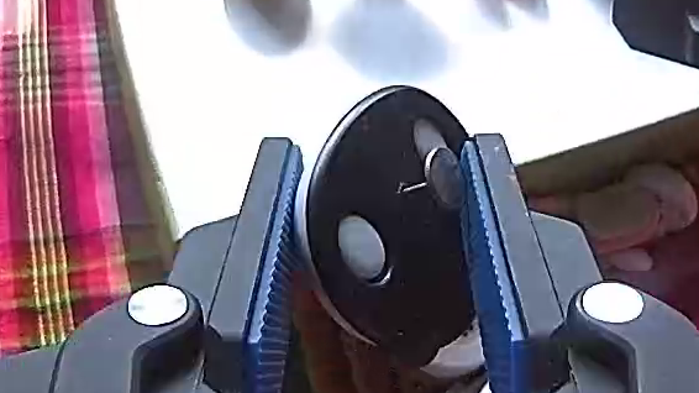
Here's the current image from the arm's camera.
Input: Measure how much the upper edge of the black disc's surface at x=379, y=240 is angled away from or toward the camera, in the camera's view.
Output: 0°
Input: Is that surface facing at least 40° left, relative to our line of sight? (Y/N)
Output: N
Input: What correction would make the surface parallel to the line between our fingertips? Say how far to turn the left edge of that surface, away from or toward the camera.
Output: turn it away from the camera by 27°
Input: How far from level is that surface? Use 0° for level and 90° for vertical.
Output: 28°
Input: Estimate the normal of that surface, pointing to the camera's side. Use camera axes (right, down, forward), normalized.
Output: x=0.44, y=-0.05, z=-0.90
